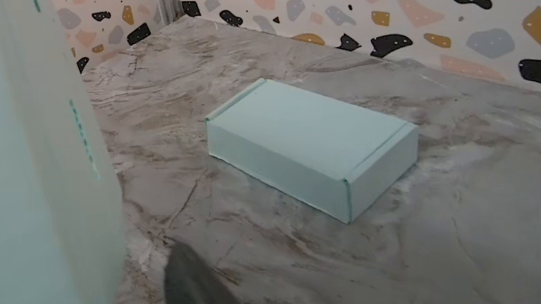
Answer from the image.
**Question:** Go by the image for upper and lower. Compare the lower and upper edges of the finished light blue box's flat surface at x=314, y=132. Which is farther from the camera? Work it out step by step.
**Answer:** Normal (right, down, forward): x=-0.08, y=-0.79, z=-0.61
Result: upper

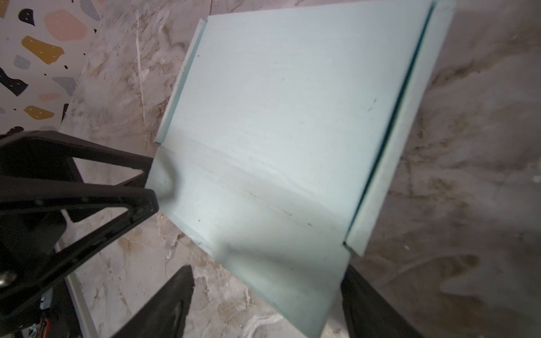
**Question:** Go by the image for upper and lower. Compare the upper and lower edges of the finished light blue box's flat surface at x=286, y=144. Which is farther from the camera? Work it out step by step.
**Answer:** Normal (right, down, forward): x=-0.47, y=-0.16, z=-0.87
Result: upper

